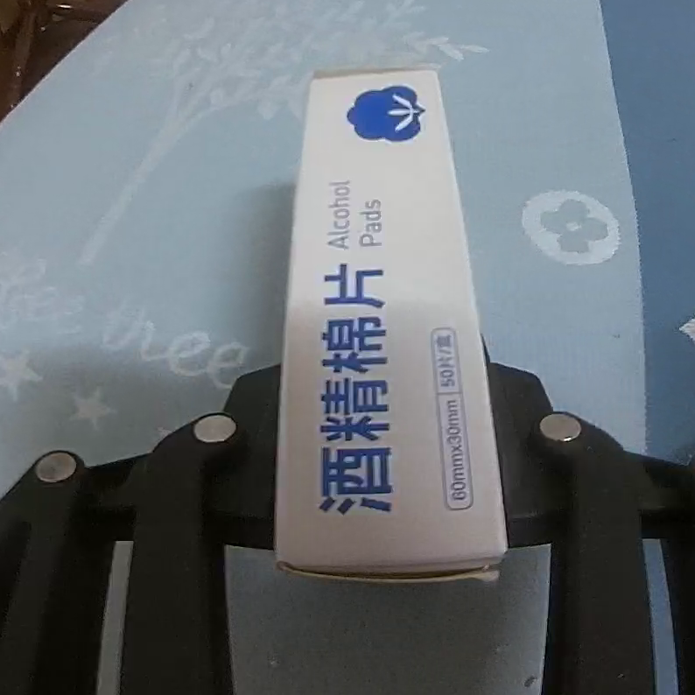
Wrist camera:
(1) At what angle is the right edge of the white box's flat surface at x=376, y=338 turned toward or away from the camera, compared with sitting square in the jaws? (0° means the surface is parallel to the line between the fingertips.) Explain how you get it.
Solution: Normal (right, down, forward): [-0.07, -0.42, -0.91]
Line between the fingertips: [1.00, 0.01, -0.05]
Result: 2 degrees toward the camera.
